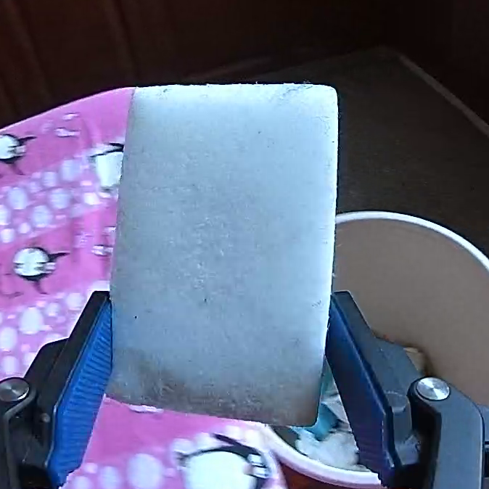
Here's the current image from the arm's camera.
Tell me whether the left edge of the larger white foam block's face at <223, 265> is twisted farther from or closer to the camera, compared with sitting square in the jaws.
Farther.
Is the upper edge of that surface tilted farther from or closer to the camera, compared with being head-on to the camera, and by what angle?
3° farther.
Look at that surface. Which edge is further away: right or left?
Left.
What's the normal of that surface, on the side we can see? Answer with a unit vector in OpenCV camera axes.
x=-0.13, y=-0.09, z=-0.99
